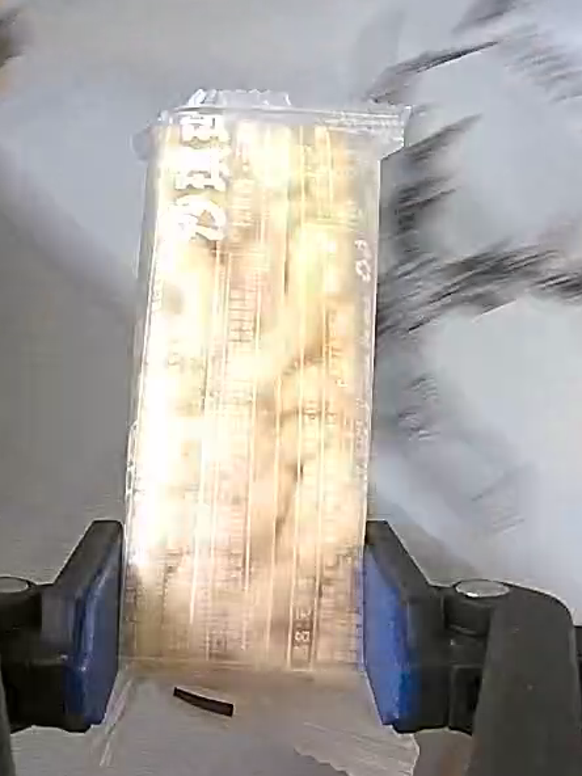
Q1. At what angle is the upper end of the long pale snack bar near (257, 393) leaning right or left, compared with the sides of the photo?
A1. right by 3 degrees

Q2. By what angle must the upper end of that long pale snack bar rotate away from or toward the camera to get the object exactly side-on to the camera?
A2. turn it toward the camera by 8 degrees

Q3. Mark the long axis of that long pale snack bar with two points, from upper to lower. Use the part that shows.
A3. (270, 94) and (243, 692)

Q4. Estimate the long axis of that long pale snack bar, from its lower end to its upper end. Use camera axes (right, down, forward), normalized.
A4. x=0.04, y=-0.99, z=0.13

